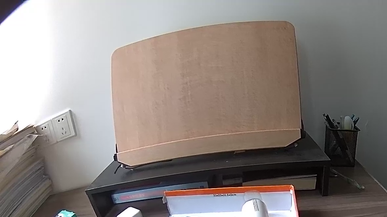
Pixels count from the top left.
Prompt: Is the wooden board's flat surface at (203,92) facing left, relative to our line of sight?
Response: Yep.

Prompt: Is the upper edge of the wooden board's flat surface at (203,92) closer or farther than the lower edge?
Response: Farther.

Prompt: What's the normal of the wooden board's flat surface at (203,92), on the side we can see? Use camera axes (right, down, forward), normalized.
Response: (-0.21, -0.08, -0.97)

